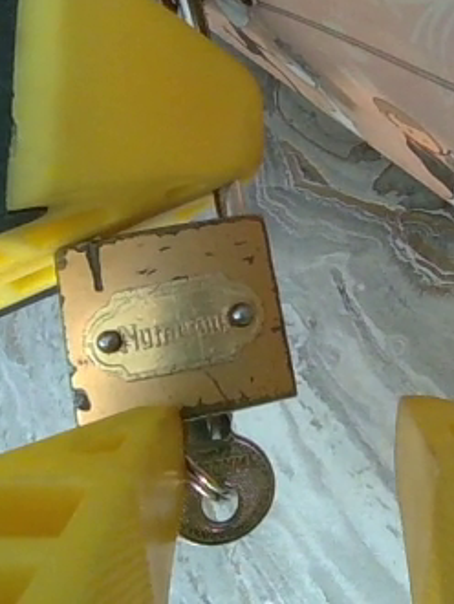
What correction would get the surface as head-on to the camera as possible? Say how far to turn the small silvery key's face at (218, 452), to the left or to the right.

turn it left by 2 degrees

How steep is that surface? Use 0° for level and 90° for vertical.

41 degrees

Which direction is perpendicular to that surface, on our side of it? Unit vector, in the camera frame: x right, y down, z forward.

x=0.04, y=-0.09, z=-0.99

